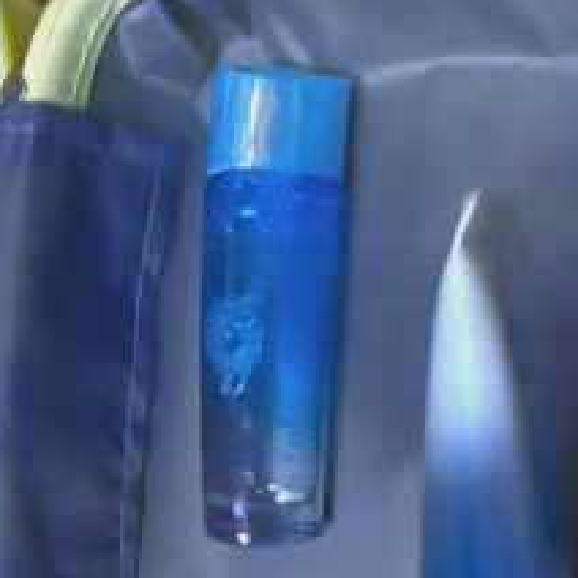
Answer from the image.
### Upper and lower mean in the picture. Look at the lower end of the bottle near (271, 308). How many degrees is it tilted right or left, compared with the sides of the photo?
1° left

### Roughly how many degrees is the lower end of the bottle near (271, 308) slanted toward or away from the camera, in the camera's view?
7° toward the camera

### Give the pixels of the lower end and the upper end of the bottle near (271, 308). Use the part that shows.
(274, 544) and (281, 71)

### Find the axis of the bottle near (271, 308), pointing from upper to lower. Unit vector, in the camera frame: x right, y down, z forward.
[-0.01, 0.99, -0.13]

